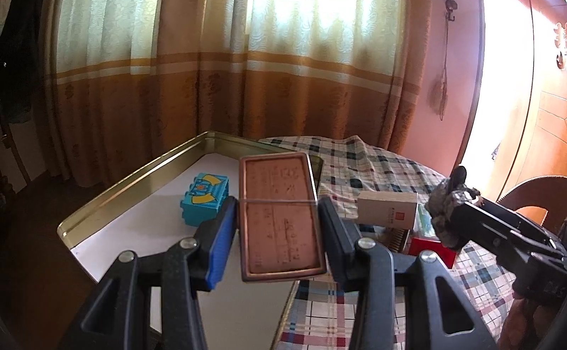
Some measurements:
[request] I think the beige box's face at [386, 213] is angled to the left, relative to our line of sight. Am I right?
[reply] yes
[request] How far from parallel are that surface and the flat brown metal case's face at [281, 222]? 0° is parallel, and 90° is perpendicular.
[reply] 63°
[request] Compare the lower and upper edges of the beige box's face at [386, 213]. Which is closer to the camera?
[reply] the upper edge
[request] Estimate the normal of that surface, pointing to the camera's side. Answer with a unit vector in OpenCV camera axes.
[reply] x=-0.55, y=0.36, z=-0.75
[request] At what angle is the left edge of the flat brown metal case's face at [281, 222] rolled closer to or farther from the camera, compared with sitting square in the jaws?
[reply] farther from the camera by 1°
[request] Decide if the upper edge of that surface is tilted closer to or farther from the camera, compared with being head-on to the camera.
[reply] farther from the camera
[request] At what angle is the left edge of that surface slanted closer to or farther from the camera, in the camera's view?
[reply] closer to the camera by 1°
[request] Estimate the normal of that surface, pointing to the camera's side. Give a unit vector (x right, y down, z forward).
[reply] x=0.03, y=-0.51, z=-0.86
